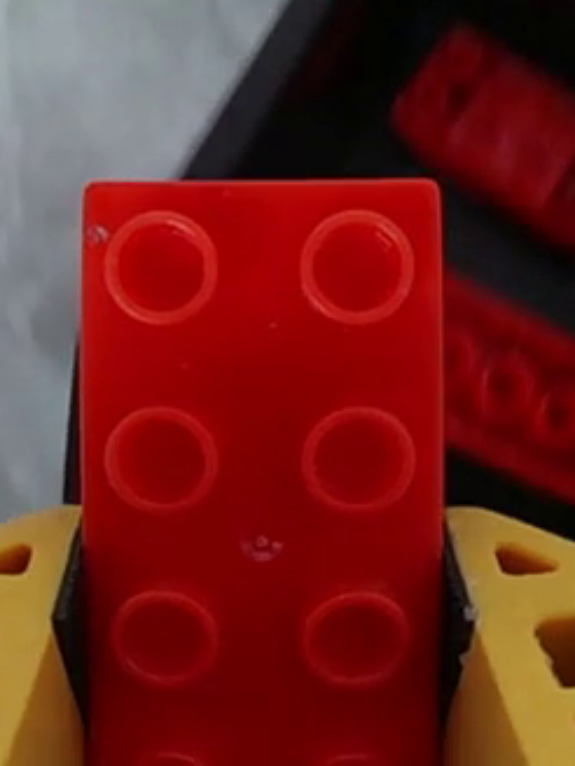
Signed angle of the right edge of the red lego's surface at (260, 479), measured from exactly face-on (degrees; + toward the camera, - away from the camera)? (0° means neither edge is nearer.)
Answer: 4
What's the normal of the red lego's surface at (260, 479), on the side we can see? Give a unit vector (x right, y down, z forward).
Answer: (-0.04, 0.03, -1.00)
